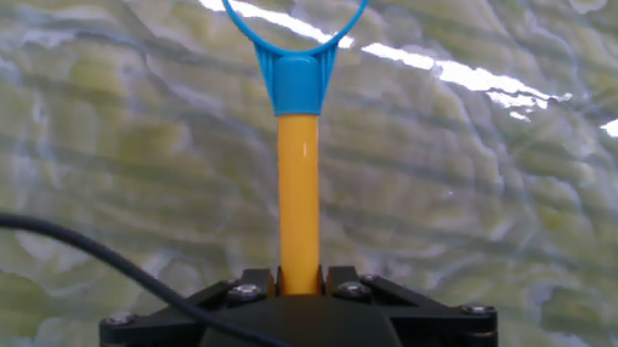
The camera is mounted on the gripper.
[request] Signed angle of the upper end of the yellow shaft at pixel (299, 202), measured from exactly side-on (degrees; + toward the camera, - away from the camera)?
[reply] 3
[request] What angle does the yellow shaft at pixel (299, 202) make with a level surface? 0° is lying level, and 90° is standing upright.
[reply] 13°
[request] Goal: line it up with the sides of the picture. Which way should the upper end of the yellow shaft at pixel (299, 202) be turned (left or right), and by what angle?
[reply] 0°
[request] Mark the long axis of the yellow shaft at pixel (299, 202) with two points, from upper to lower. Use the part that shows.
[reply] (300, 114) and (299, 294)
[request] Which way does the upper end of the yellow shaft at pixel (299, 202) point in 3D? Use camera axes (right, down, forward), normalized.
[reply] x=0.00, y=-1.00, z=0.01
